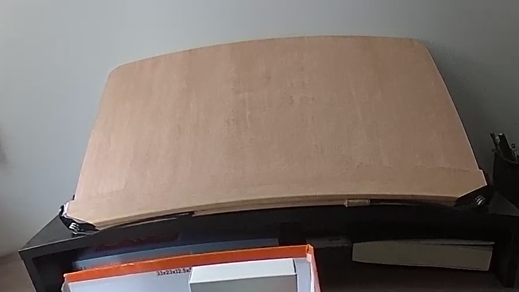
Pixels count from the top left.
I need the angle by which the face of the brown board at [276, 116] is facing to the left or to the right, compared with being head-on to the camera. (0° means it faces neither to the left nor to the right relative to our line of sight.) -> Left by 8°
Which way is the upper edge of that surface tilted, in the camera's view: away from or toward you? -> Away
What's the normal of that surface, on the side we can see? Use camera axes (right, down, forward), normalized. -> (-0.13, -0.68, -0.72)
